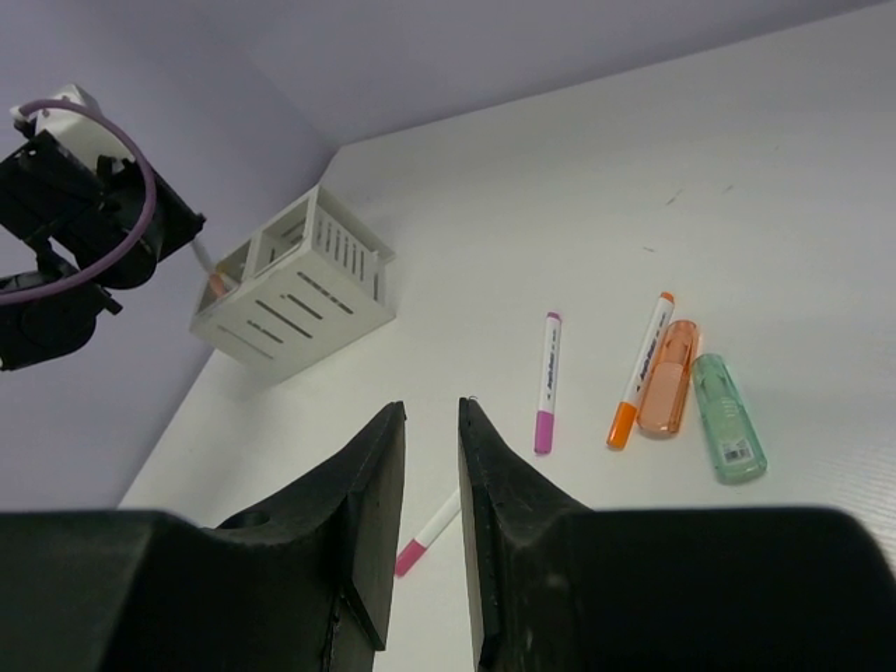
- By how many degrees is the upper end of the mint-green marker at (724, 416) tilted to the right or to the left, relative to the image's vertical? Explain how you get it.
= Ends: upper (703, 355); lower (746, 481)
Result: 19° left
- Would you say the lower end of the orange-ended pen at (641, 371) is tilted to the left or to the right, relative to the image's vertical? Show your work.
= Ends: lower (613, 448); upper (669, 293)
Result: Left
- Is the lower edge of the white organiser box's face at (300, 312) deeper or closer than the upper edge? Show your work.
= Normal (right, down, forward): (0.09, 0.75, -0.65)
Result: Deeper
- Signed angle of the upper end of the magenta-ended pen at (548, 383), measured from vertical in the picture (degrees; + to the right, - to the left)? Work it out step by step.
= Ends: upper (554, 312); lower (542, 454)
Result: 5
